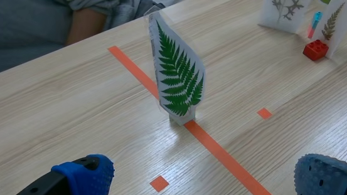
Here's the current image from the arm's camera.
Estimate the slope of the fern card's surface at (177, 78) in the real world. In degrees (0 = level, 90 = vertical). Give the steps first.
Normal (right, down, forward): (0.48, 0.29, -0.83)
Up: (-0.04, -0.72, -0.70)
Result: 69°.
